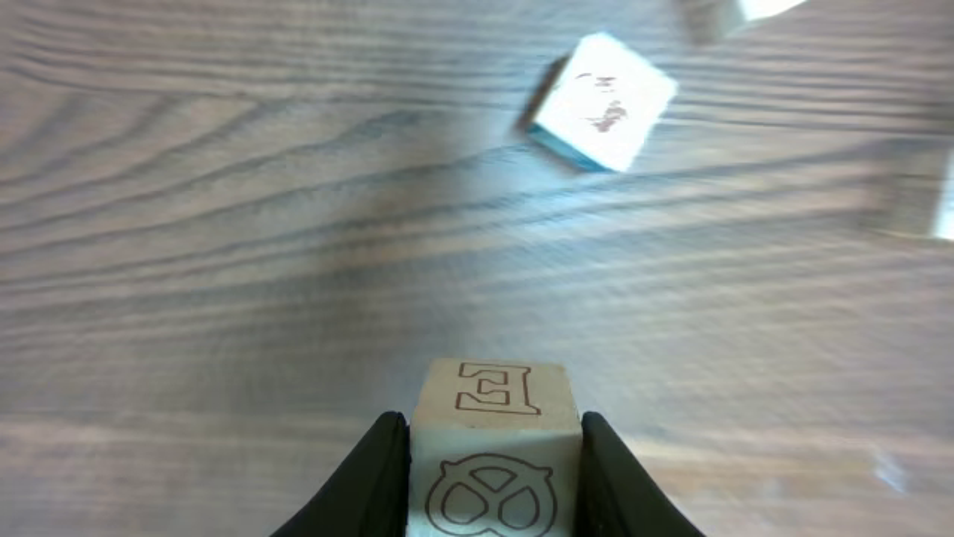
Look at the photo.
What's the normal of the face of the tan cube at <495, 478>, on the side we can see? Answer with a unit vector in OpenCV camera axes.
x=-0.04, y=0.14, z=-0.99

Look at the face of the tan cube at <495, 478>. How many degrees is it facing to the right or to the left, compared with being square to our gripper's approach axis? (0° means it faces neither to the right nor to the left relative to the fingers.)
To the left by 2 degrees.

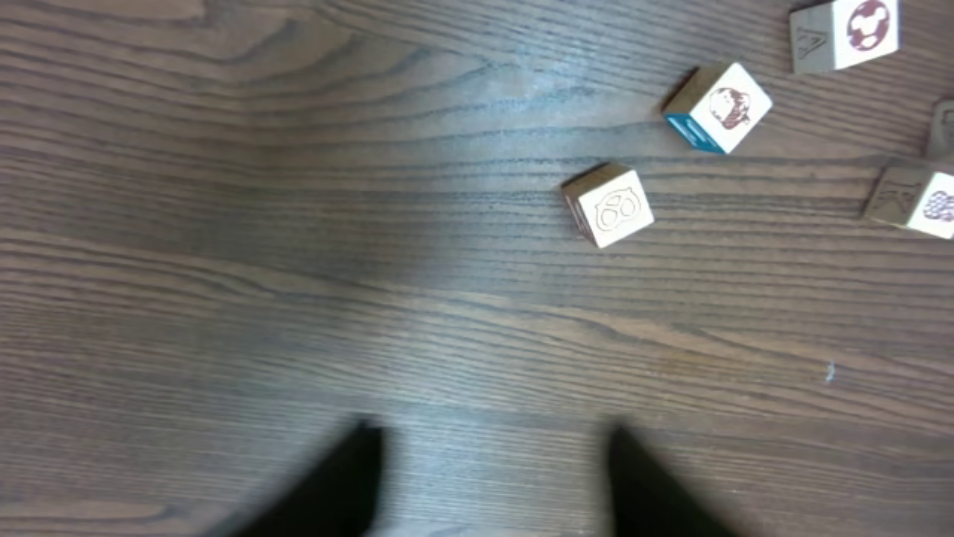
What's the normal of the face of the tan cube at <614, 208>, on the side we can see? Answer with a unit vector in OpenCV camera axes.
x=0.11, y=0.32, z=-0.94

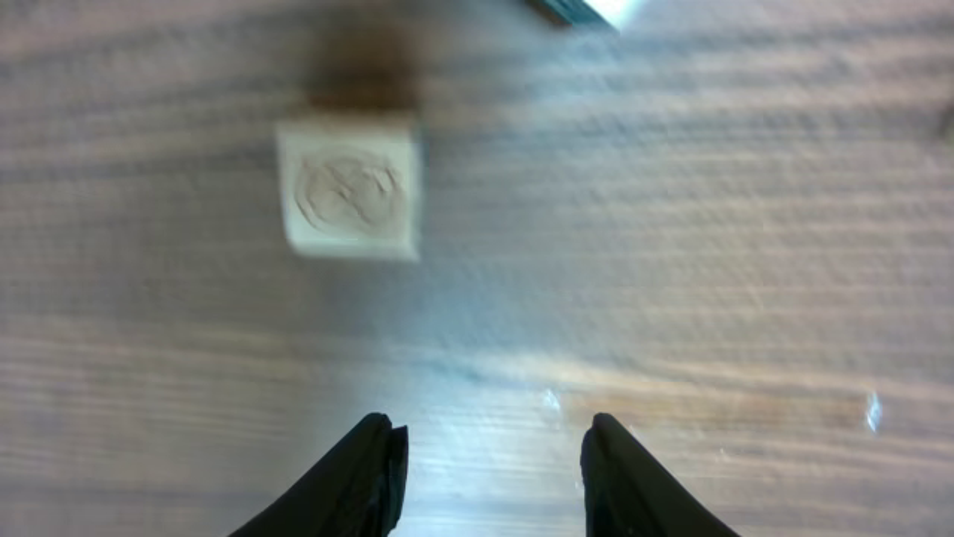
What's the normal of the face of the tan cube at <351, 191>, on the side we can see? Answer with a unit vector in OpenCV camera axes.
x=0.06, y=0.41, z=-0.91

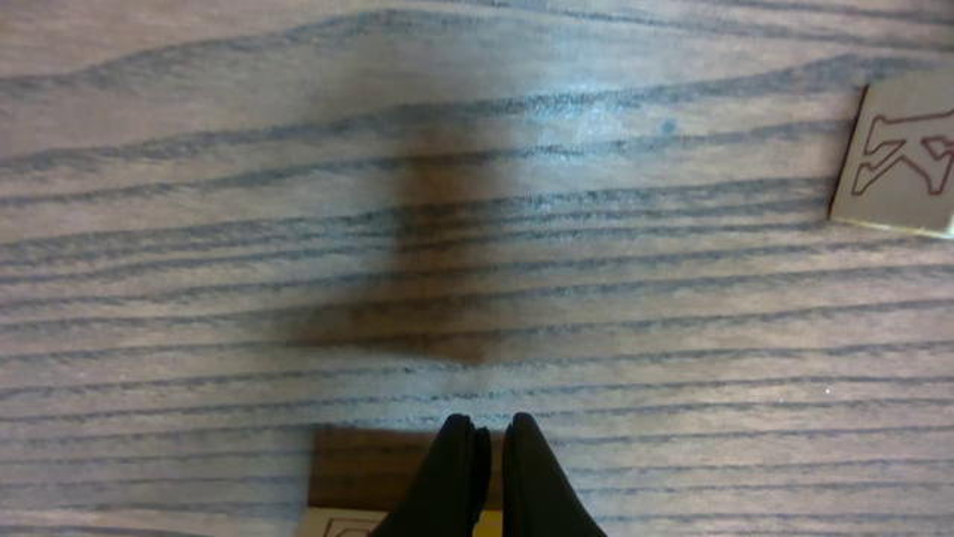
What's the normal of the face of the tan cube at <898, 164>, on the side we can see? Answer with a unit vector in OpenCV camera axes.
x=-0.98, y=-0.17, z=-0.04

